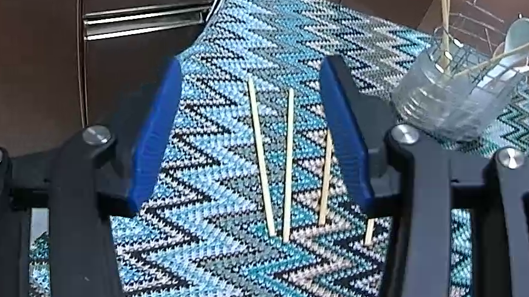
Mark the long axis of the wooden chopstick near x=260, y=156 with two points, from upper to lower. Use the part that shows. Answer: x=249, y=75 and x=272, y=236
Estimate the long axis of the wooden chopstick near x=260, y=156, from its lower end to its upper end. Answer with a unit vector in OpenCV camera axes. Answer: x=-0.12, y=-0.84, z=0.53
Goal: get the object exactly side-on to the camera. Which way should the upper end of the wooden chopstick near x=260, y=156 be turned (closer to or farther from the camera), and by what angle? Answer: turn it closer to the camera by 33 degrees
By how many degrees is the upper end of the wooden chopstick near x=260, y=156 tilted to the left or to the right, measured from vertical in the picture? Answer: to the left by 8 degrees
